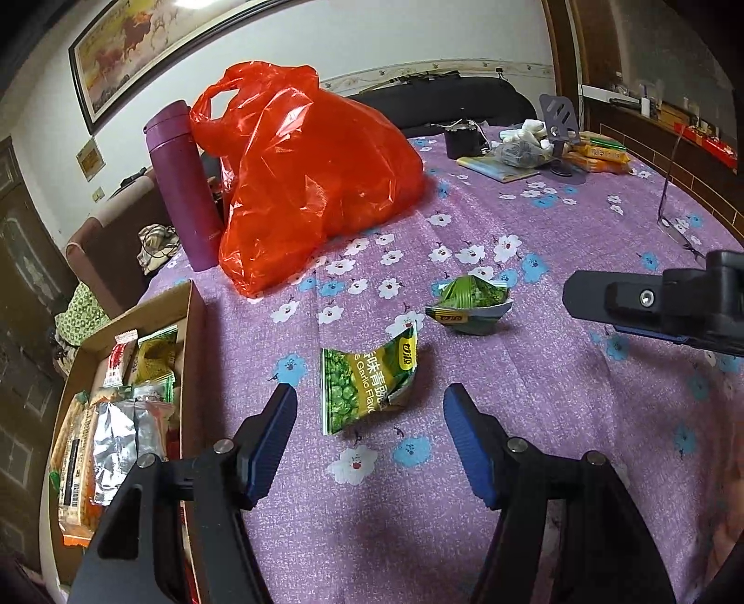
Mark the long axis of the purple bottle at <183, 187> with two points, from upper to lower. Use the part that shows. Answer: <164, 105> and <211, 267>
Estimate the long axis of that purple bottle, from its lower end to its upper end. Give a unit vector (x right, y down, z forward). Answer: (-0.14, -0.83, -0.55)
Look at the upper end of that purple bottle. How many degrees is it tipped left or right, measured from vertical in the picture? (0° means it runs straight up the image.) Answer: Left by 16 degrees
